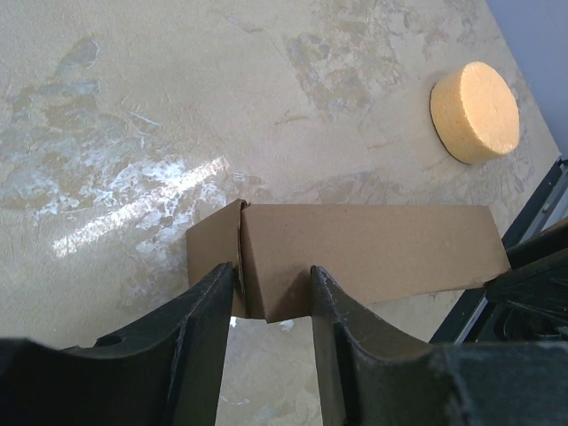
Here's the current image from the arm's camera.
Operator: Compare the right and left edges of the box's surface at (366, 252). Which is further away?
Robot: Right
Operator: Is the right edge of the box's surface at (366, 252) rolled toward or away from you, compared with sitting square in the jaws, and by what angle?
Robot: Away by 26 deg
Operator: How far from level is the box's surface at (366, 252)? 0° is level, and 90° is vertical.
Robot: 10 deg
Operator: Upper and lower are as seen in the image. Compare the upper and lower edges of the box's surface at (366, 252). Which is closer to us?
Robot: Lower
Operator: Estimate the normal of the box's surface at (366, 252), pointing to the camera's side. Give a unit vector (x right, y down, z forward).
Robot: (0.44, -0.36, -0.83)
